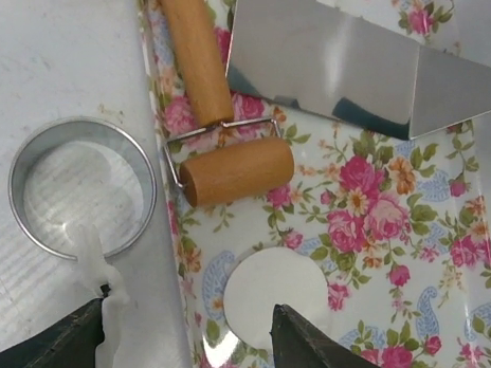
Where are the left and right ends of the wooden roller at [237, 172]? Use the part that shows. [183, 188] and [292, 156]
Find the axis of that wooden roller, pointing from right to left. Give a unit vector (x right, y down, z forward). [-0.90, 0.26, -0.36]
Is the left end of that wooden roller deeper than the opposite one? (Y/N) N
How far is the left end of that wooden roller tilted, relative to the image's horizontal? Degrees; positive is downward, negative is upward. 16
